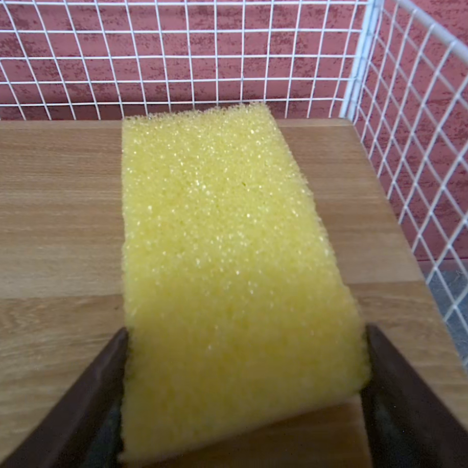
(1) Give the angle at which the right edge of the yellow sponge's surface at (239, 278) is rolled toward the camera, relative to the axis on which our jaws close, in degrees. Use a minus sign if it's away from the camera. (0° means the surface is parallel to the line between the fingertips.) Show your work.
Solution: Normal (right, down, forward): x=-0.03, y=-0.50, z=-0.87
Line between the fingertips: x=1.00, y=0.00, z=-0.02
Result: 1
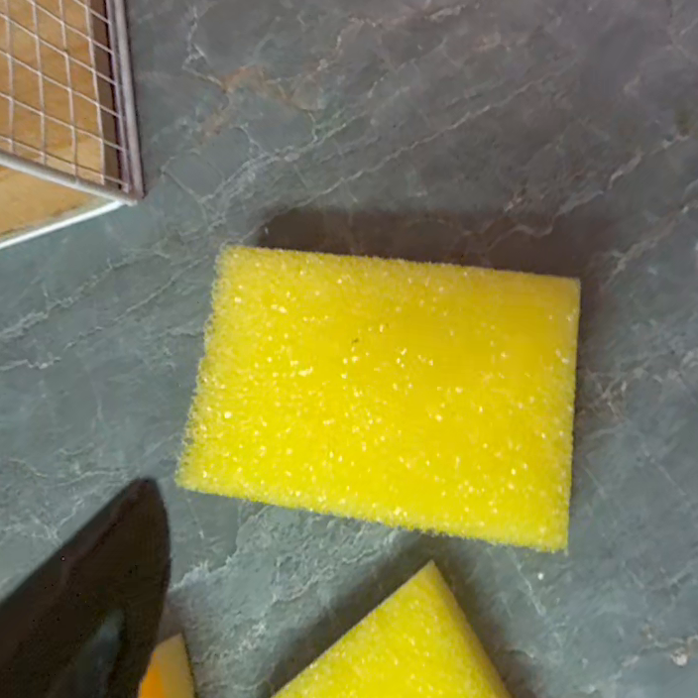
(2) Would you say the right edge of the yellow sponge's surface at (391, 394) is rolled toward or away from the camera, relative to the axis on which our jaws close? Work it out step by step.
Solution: Normal (right, down, forward): x=-0.31, y=-0.02, z=-0.95
Line between the fingertips: x=0.99, y=0.02, z=-0.15
Result: Toward
